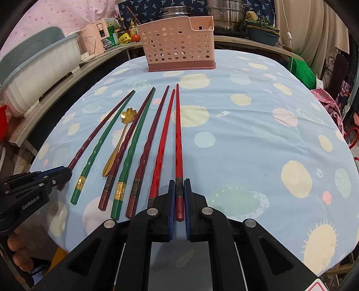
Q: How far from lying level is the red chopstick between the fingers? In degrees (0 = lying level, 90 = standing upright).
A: 2°
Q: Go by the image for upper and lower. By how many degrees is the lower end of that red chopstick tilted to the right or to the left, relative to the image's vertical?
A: 1° right
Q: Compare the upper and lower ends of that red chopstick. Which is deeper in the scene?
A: upper
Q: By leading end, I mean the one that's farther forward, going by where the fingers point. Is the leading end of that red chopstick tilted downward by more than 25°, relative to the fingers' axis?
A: no
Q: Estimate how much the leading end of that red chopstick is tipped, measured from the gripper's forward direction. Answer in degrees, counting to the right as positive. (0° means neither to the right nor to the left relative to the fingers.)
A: -2
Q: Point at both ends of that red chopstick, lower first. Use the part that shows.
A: (180, 221) and (177, 83)
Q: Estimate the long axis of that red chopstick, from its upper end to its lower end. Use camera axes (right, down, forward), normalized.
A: x=0.02, y=0.75, z=-0.66
